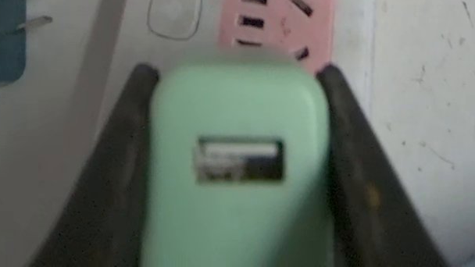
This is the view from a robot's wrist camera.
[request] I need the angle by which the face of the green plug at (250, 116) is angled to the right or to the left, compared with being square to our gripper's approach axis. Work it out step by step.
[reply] Normal (right, down, forward): (0.02, 0.23, -0.97)
Fingers: (-0.02, -0.85, 0.53)
Result: 1 deg to the right
